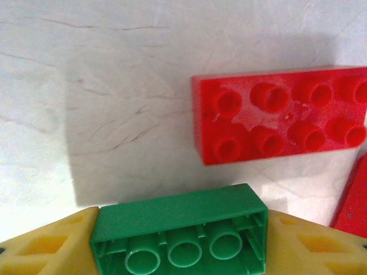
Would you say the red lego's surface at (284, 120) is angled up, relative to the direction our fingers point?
yes
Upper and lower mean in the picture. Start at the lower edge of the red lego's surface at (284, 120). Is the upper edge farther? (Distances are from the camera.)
no
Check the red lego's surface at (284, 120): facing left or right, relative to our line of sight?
right
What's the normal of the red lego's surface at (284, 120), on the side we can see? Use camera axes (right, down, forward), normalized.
x=0.13, y=0.27, z=-0.95
